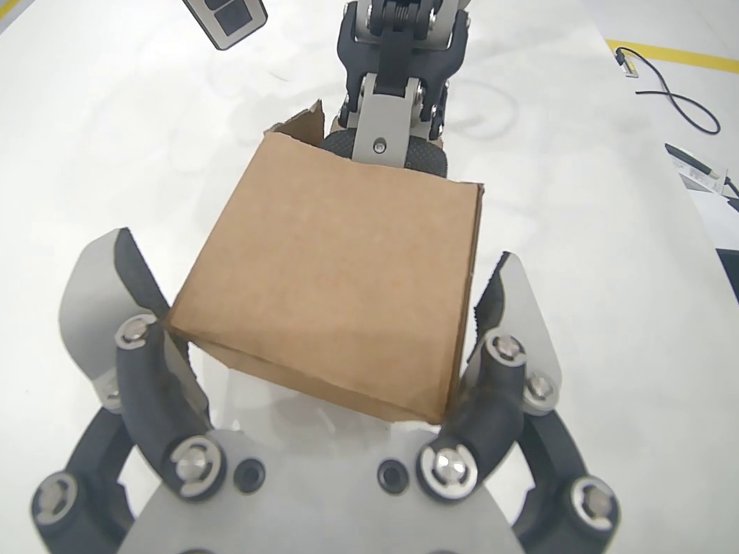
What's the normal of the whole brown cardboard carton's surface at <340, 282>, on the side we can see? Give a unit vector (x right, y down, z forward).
(0.12, -0.43, -0.89)
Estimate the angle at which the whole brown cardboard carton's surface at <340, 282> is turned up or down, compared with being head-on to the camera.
Up by 24 degrees
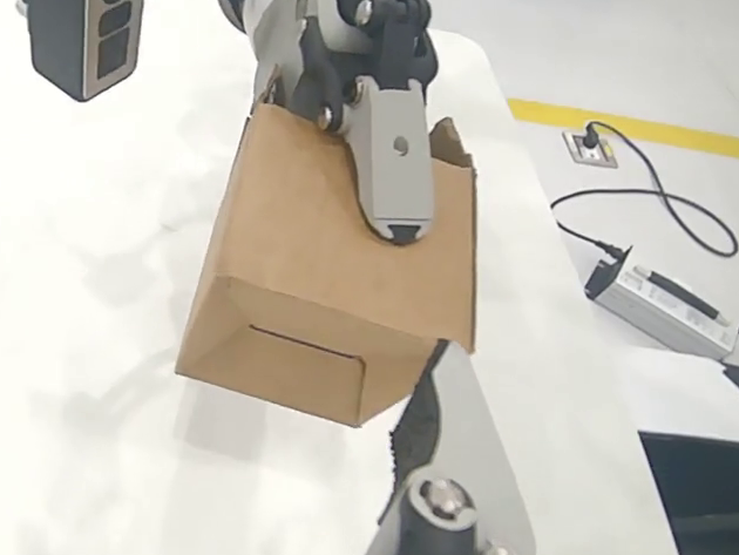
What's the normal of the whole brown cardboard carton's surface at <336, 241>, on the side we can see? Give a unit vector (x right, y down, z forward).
(0.41, -0.52, -0.75)
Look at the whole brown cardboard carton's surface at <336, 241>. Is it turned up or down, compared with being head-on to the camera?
Up
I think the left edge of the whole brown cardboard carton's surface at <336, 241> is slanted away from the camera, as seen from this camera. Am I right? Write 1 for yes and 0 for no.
0
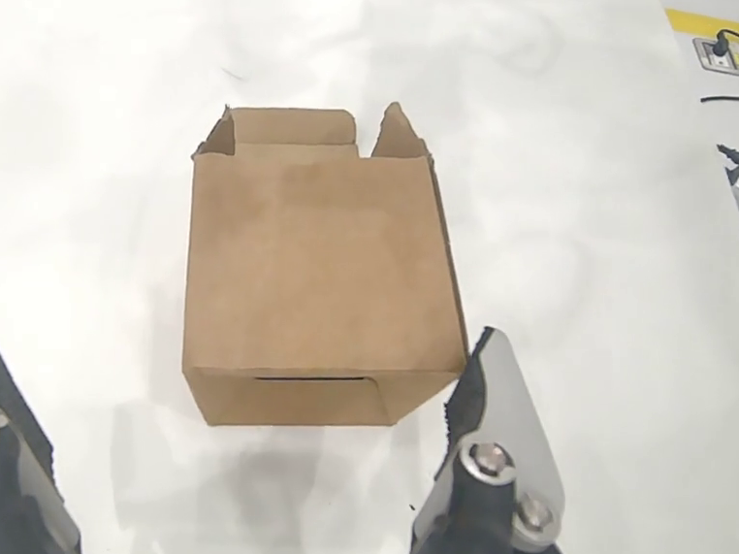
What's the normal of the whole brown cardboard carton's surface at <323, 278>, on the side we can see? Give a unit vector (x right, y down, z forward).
(0.20, -0.41, -0.89)
